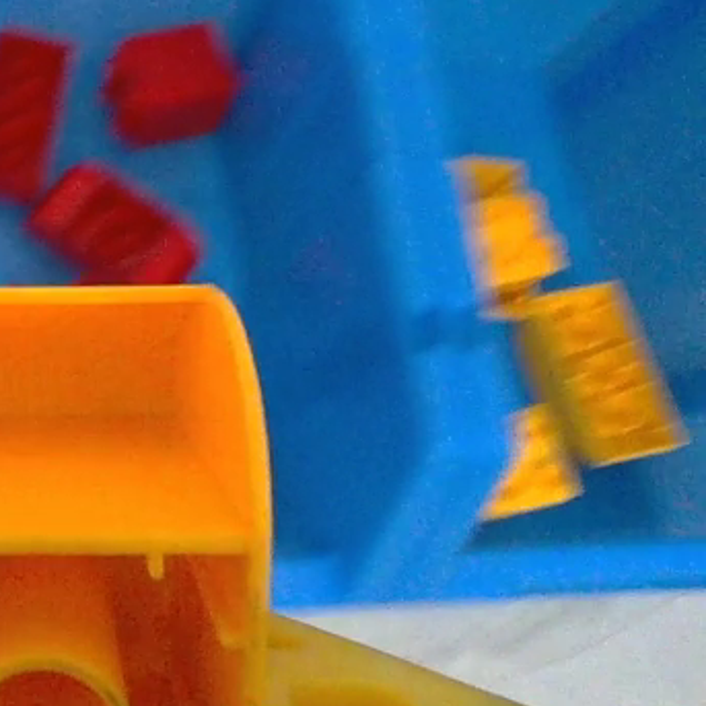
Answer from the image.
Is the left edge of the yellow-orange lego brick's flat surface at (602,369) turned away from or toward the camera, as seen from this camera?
Toward the camera

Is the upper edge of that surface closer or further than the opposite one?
Further

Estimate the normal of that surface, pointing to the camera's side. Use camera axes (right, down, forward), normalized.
x=0.36, y=-0.28, z=-0.89

